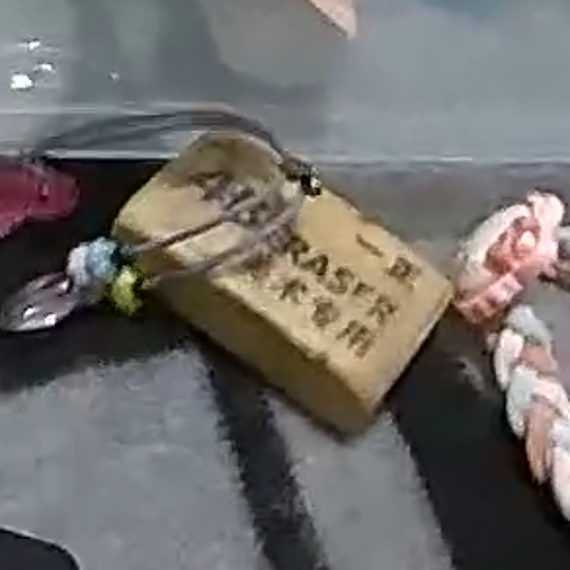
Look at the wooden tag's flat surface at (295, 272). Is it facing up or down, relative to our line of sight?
Up
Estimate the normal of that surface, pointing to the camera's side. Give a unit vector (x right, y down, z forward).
(0.30, -0.58, -0.75)
